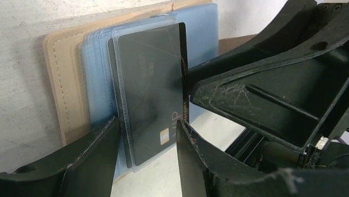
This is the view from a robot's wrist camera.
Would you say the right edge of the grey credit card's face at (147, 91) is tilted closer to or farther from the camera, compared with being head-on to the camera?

farther from the camera

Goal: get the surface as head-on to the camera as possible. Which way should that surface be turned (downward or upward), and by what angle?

turn it 16° upward

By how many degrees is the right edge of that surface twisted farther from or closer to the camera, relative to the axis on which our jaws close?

42° farther from the camera

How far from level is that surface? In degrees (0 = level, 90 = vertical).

8°

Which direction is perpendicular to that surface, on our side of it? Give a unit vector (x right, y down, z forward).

[0.72, 0.24, -0.66]

